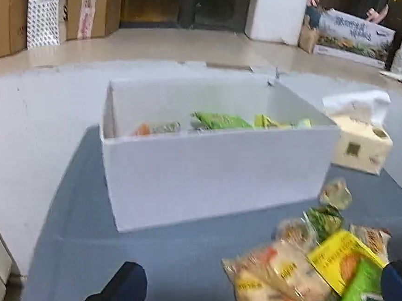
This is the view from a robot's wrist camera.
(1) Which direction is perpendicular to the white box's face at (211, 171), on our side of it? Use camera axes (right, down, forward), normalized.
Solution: [0.25, 0.52, -0.81]
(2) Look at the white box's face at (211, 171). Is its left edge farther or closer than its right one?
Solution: Closer.
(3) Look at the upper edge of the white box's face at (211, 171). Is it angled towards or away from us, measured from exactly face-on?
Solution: Towards.
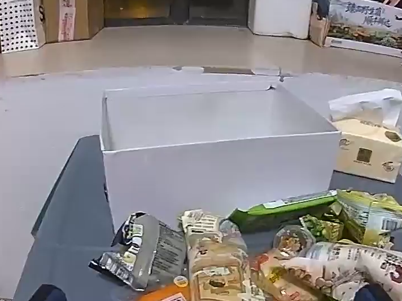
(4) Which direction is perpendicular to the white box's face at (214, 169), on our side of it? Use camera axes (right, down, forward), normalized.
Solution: [0.25, 0.49, -0.84]
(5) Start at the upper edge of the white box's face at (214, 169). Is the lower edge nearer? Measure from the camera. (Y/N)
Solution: N
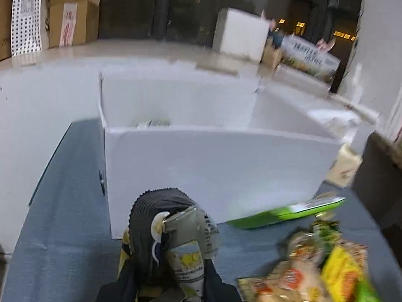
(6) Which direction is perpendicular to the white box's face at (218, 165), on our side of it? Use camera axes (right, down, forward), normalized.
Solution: [0.37, 0.55, -0.75]
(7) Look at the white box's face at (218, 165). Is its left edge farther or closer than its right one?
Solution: Closer.
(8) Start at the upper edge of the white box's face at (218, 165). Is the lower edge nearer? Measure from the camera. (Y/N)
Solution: N
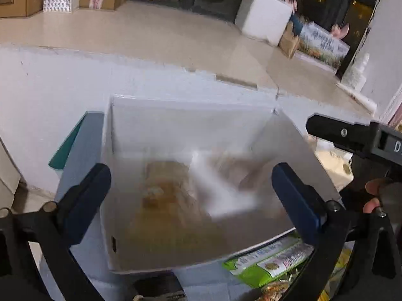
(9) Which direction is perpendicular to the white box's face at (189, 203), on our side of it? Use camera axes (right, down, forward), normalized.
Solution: [0.28, -0.62, -0.73]
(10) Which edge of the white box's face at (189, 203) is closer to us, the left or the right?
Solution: Left.
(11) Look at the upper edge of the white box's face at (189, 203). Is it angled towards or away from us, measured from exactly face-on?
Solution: Away.
